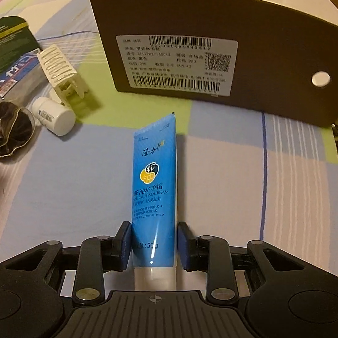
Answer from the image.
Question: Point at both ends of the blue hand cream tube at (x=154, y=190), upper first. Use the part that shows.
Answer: (x=154, y=112) and (x=154, y=268)

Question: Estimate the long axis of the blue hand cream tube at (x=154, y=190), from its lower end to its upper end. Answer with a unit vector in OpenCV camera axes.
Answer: x=-0.02, y=-0.92, z=0.38

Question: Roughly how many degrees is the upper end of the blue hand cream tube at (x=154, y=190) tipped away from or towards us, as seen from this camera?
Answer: 19° away

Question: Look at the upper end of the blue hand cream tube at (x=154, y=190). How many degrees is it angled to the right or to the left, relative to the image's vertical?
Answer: 0°

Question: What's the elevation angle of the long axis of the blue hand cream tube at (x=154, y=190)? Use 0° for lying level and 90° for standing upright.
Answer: 3°

